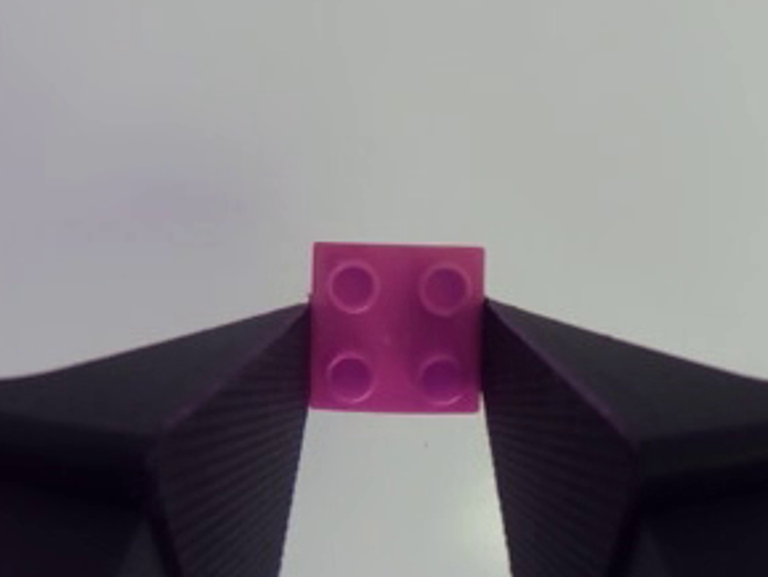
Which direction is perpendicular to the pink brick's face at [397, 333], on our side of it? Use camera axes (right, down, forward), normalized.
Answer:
x=-0.02, y=0.04, z=-1.00
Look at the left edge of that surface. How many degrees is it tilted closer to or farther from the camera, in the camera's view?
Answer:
0°
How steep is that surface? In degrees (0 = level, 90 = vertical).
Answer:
9°
